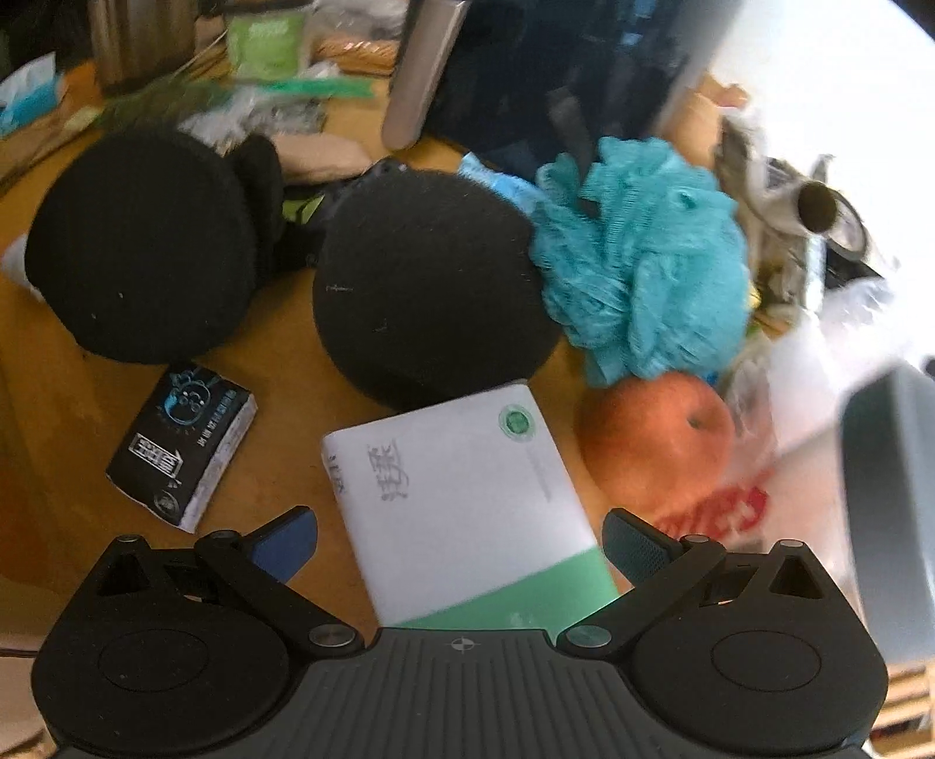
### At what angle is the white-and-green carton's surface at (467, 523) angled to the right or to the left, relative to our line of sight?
11 degrees to the right

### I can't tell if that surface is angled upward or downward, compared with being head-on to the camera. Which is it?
upward

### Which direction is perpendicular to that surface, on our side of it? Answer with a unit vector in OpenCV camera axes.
(0.19, -0.47, -0.86)

